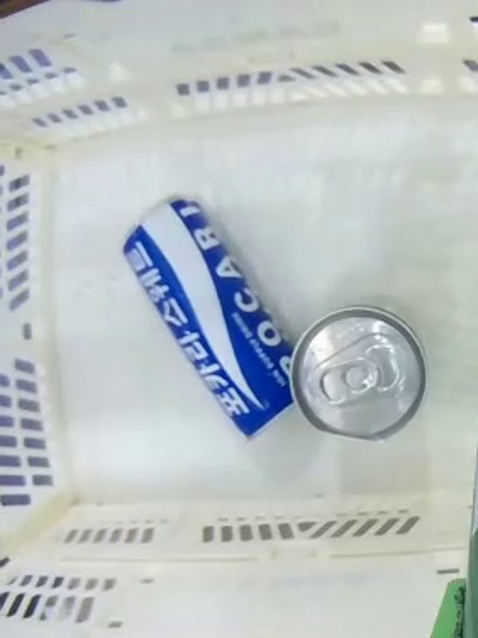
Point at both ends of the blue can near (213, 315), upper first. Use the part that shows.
(153, 210) and (279, 416)
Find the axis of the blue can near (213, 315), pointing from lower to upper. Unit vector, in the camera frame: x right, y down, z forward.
x=-0.54, y=-0.83, z=0.14
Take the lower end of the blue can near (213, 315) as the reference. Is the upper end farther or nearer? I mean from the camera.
Farther
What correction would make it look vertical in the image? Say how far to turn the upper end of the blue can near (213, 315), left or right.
Turn it 31 degrees right
